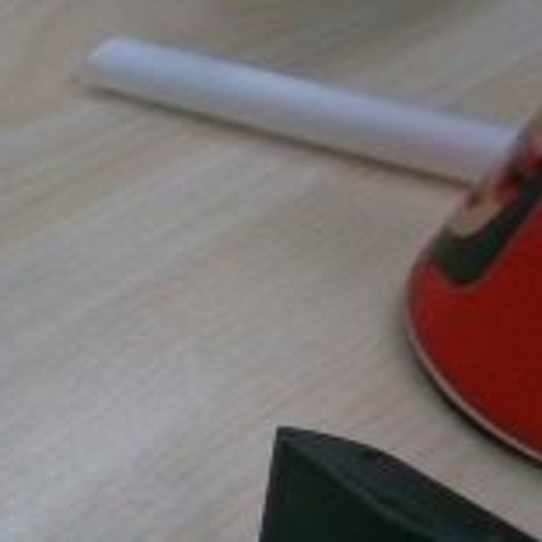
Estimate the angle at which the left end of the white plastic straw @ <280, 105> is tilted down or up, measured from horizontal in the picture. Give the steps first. Ends: left <87, 55>; right <502, 162>
Result: 15° up.
